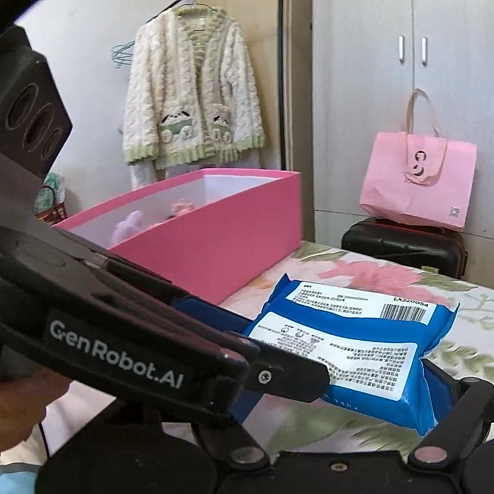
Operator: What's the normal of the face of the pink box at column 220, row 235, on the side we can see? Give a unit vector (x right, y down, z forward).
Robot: (0.75, 0.18, -0.63)
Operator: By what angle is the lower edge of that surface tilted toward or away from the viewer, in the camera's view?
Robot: 13° away.
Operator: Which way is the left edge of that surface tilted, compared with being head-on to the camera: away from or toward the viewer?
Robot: Toward.
